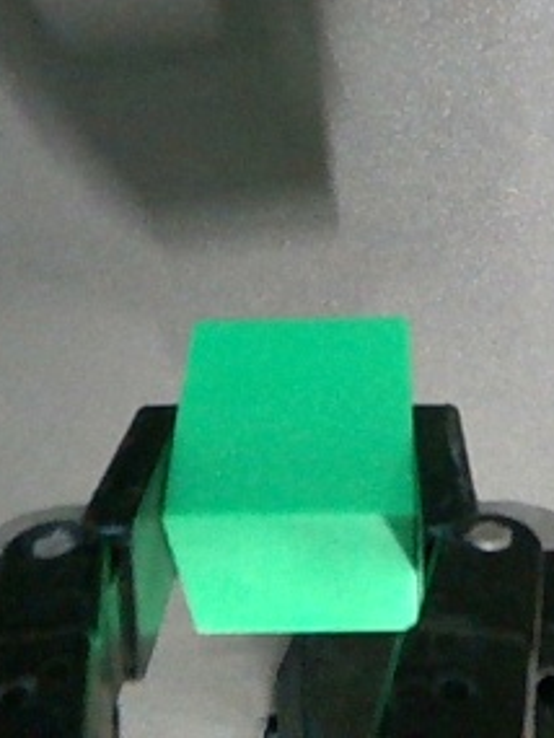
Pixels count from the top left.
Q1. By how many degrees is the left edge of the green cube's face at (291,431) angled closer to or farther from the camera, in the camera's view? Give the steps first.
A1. Normal (right, down, forward): x=-0.07, y=-0.61, z=-0.79
Result: Farther by 4°

